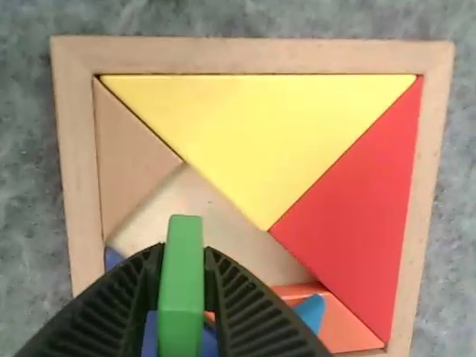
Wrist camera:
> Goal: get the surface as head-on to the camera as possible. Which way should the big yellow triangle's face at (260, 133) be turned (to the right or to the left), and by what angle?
turn it left by 16°
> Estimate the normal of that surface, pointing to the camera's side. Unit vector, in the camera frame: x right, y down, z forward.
(0.23, 0.21, -0.95)
